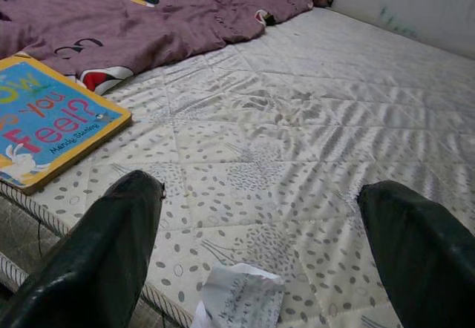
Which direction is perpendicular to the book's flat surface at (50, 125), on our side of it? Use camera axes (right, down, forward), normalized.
x=0.29, y=-0.69, z=-0.66
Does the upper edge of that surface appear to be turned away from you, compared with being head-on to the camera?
yes
